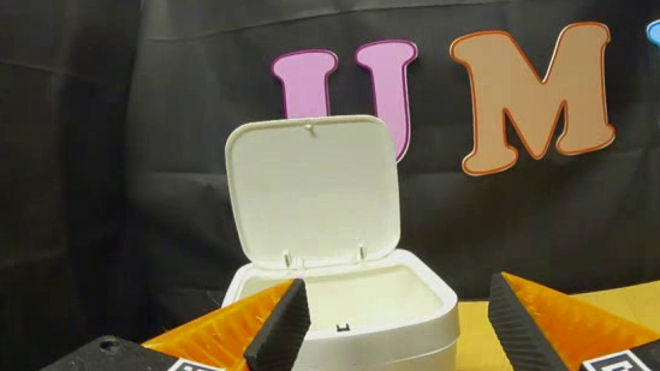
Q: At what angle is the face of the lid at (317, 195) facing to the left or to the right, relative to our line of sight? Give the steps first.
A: Normal (right, down, forward): [0.11, 0.28, -0.95]
Result: right by 5°
